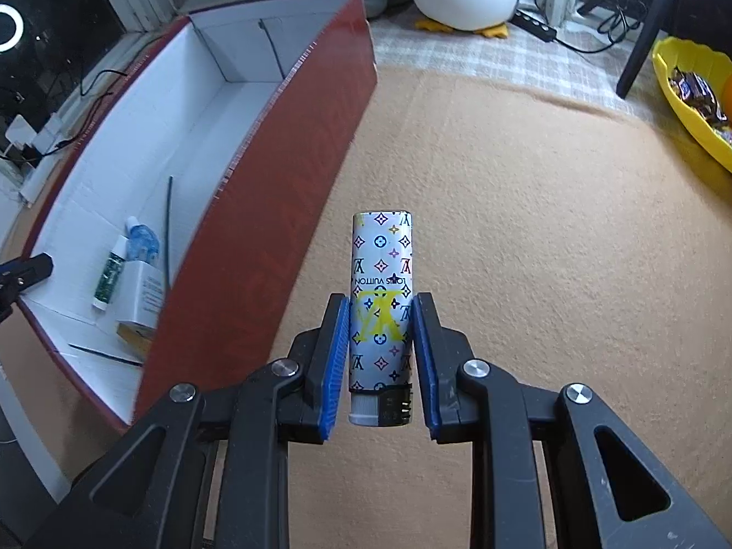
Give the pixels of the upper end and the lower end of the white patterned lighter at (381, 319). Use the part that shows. (383, 210) and (378, 426)
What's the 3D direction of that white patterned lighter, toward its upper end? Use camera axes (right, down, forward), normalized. (0.04, -0.98, 0.21)
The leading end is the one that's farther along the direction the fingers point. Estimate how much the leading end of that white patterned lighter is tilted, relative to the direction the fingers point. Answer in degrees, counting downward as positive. -53
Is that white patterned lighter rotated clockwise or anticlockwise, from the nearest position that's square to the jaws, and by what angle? 2° clockwise
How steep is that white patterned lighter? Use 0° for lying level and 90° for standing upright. 6°
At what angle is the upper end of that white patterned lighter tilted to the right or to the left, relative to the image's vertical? 1° to the right
